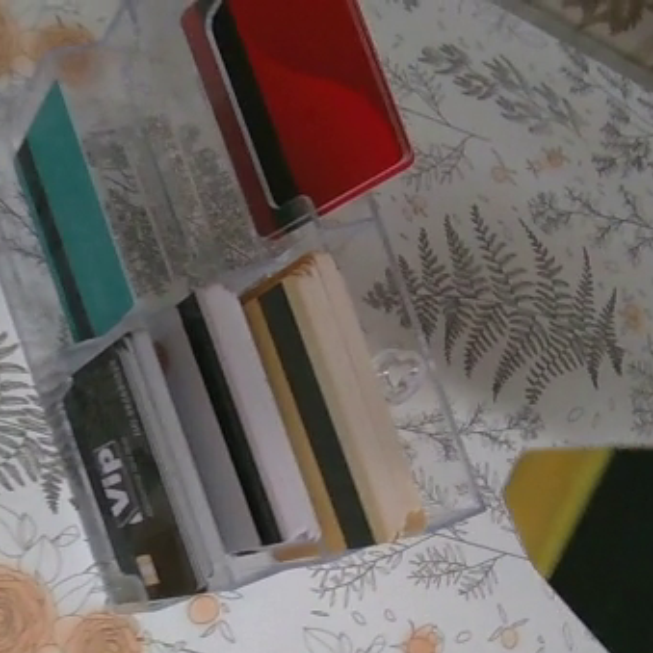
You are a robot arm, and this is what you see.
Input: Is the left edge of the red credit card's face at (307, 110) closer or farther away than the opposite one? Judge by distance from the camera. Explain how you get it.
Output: Normal (right, down, forward): x=-0.38, y=-0.05, z=-0.93
Result: farther away
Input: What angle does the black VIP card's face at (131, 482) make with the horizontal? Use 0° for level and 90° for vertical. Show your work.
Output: Normal (right, down, forward): x=-0.61, y=0.11, z=-0.79
Up: x=0.48, y=-0.31, z=-0.82
Result: 72 degrees
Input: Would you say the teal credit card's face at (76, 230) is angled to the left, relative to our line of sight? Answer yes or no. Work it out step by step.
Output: Normal (right, down, forward): x=-0.71, y=0.15, z=-0.69
Result: yes
